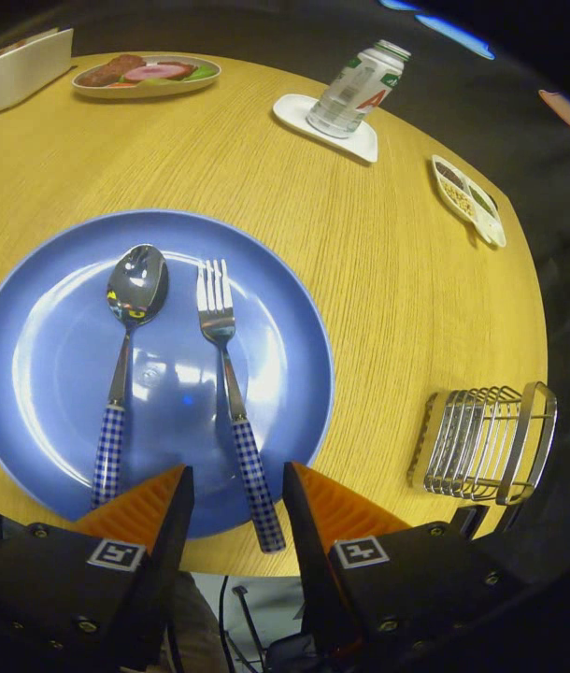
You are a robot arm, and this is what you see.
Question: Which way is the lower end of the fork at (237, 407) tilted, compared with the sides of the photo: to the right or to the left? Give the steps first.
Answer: Ends: lower (273, 552); upper (205, 261)
Result: To the right

